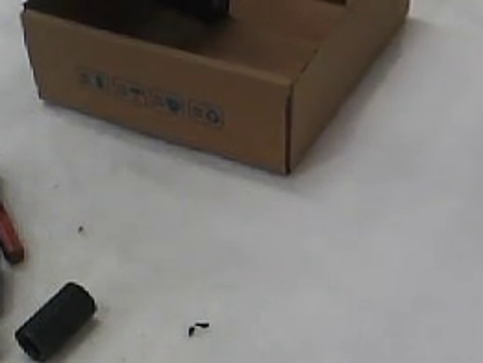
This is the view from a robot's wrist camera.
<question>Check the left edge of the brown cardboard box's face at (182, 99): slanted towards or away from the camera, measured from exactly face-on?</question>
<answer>Away from the camera.</answer>
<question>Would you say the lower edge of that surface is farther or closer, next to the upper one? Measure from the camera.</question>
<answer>Farther.</answer>
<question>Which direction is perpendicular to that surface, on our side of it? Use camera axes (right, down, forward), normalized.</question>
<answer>x=-0.45, y=0.54, z=-0.71</answer>
